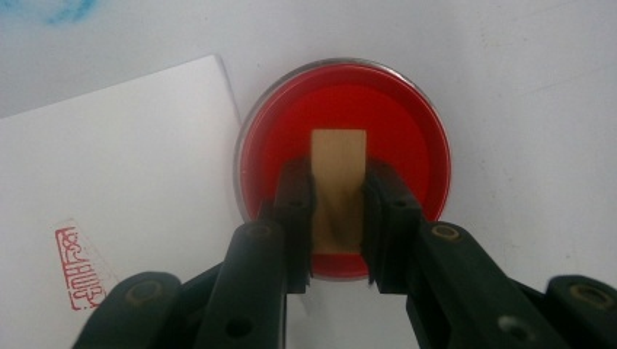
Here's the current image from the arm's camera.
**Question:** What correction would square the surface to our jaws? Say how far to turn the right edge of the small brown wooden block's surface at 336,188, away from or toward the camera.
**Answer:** Turn it toward the camera by 1°.

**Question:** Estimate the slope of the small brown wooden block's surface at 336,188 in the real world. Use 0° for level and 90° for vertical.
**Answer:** 5°.

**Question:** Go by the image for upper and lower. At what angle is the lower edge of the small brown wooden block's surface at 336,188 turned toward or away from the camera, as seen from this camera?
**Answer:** Away by 9°.

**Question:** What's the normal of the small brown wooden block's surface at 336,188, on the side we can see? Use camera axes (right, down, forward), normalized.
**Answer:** [0.02, 0.11, -0.99]

